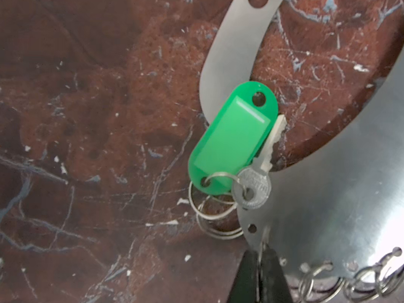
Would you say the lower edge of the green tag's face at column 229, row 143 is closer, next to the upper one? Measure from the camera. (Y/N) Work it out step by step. Normal (right, down, forward): (-0.19, 0.18, -0.97)
Result: N
